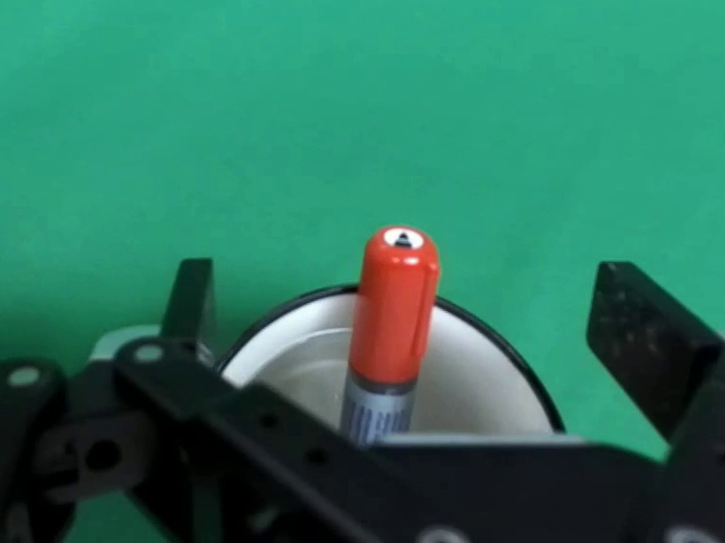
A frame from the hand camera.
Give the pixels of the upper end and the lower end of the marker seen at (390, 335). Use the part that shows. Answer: (409, 227) and (370, 447)
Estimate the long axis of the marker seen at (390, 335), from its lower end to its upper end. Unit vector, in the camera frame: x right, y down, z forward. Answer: x=0.14, y=-0.87, z=-0.47
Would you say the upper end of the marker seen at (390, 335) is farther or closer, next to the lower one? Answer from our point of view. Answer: closer
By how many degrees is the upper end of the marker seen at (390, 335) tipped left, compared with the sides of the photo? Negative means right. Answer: -10
